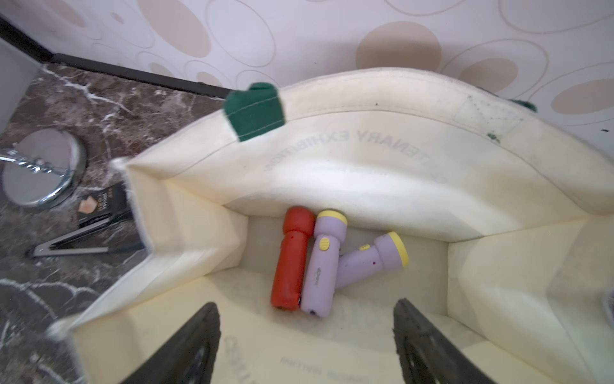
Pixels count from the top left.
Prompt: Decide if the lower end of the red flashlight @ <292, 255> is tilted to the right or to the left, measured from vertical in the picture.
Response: left

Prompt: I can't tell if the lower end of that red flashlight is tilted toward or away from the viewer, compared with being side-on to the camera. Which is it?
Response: toward

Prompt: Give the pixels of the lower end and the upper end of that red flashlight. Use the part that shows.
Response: <284, 309> and <300, 206>

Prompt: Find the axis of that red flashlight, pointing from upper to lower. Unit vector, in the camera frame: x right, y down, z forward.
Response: [-0.13, 0.84, -0.53]

